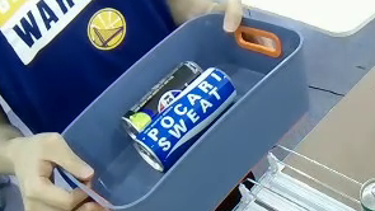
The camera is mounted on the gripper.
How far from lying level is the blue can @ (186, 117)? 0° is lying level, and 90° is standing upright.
3 deg
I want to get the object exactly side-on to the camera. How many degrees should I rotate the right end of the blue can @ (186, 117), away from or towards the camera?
turn it 15 deg towards the camera
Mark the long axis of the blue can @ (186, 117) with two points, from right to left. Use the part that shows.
(229, 76) and (145, 160)
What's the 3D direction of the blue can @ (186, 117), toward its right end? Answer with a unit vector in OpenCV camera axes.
(0.69, -0.67, 0.27)
